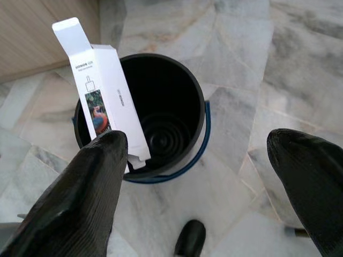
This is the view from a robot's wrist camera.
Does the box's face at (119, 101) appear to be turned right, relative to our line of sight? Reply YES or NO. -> YES
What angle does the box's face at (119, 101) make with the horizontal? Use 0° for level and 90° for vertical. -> 31°
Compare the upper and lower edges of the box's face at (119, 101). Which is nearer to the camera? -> lower
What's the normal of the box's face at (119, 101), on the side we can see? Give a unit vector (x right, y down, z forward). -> [0.41, -0.30, -0.86]
